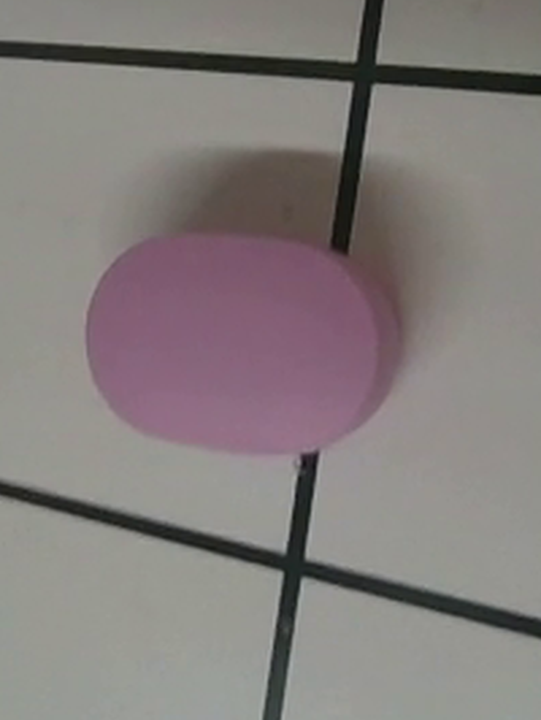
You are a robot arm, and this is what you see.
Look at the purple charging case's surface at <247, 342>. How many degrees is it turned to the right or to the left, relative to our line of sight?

left by 22 degrees

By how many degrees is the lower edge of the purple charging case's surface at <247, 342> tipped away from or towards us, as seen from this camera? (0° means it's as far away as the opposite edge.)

away by 5 degrees

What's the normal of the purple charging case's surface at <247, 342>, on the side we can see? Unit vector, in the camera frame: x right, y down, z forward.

[-0.35, 0.10, -0.93]

